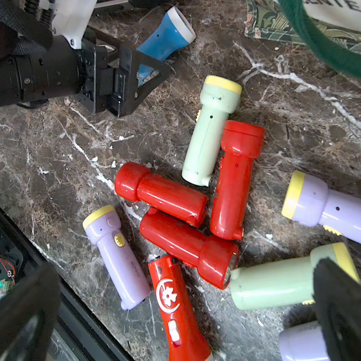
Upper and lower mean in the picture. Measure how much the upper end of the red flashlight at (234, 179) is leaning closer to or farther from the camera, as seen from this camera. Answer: 9° closer
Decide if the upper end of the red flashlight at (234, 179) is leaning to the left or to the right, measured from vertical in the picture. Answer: Right
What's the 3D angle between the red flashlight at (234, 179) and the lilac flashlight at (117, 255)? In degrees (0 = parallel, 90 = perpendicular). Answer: 47°
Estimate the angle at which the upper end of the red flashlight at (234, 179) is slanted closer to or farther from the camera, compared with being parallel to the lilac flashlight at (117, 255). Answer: 9° closer
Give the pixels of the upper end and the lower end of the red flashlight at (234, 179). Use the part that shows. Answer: (245, 123) and (223, 238)
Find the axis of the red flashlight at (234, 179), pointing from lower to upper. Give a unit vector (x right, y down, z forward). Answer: (0.19, -0.96, -0.19)
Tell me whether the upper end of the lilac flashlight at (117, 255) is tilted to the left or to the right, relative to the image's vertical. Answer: Left
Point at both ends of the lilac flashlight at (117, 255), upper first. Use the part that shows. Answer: (96, 210) and (140, 302)
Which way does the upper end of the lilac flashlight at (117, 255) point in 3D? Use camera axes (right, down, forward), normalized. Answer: (-0.53, -0.84, 0.11)
